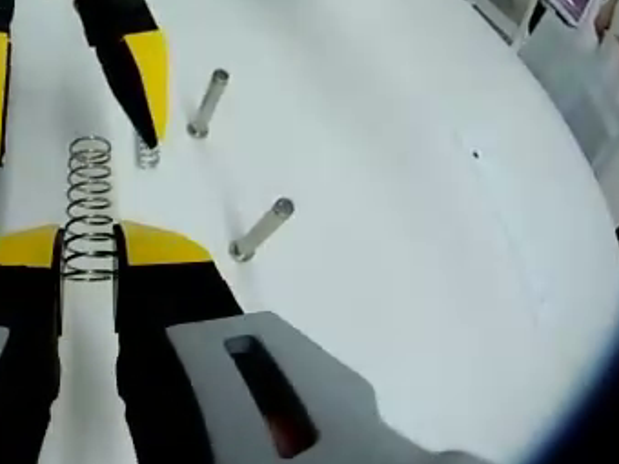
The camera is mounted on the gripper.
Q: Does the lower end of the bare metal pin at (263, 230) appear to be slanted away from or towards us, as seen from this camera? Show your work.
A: Ends: lower (233, 258); upper (291, 200)
Axis, upper to lower (right, down, forward): [-0.52, 0.45, 0.72]
Result: away from us
